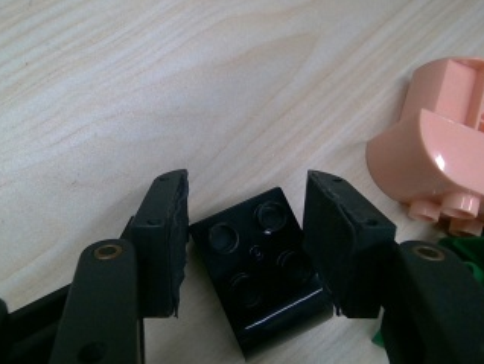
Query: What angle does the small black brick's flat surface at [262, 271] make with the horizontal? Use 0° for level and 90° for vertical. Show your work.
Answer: Normal (right, down, forward): (0.13, -0.20, -0.97)
Up: (0.14, -0.20, -0.97)
Result: 1 degree
